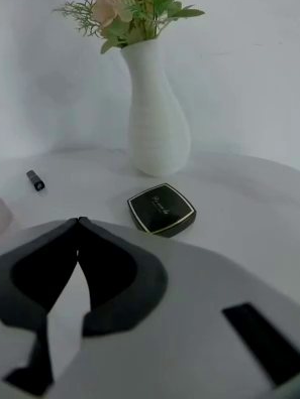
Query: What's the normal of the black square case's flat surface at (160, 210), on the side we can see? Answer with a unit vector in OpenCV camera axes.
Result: (-0.07, -0.66, -0.75)
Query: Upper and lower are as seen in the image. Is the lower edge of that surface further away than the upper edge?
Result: no
